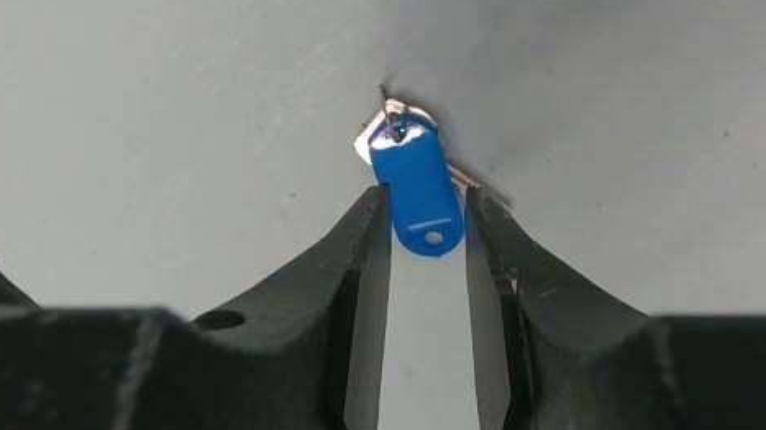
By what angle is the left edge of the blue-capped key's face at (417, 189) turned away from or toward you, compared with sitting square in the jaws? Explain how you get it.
Normal (right, down, forward): (-0.09, 0.43, -0.90)
Line between the fingertips: (1.00, 0.00, -0.08)
Result: 1 degree away from me.
